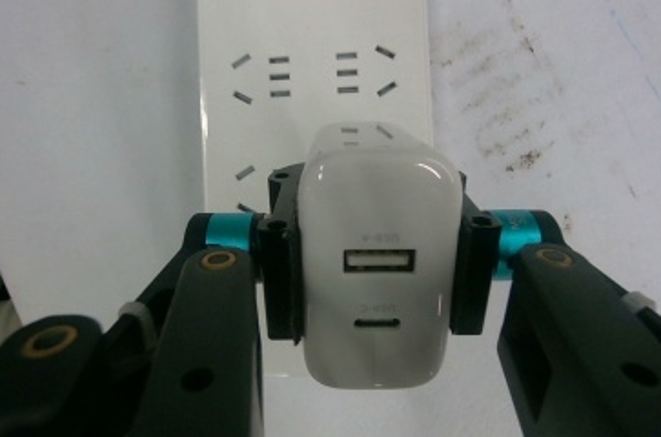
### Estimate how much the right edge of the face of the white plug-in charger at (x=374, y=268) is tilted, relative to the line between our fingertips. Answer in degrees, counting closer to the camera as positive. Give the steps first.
Normal (right, down, forward): [-0.01, 0.33, -0.95]
Line between the fingertips: [1.00, 0.01, 0.01]
Result: 1

